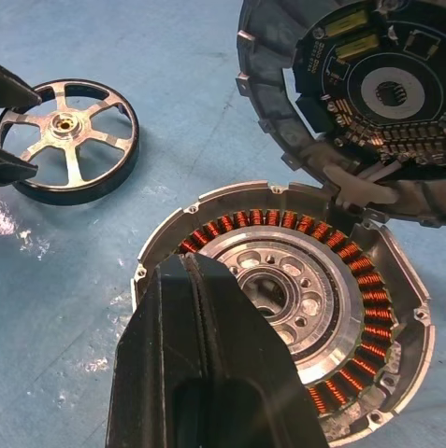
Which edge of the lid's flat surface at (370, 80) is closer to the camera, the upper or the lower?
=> Upper
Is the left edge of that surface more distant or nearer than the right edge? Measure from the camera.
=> More distant
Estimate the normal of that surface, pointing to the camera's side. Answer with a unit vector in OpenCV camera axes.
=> (-0.62, 0.70, -0.35)
